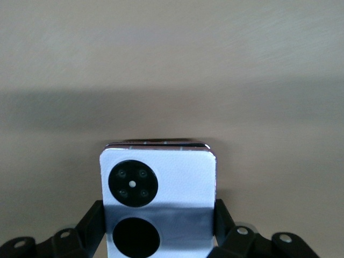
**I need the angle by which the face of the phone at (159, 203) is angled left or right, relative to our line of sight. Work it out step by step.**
Normal (right, down, forward): (-0.03, 0.15, -0.99)
Result: left by 6 degrees

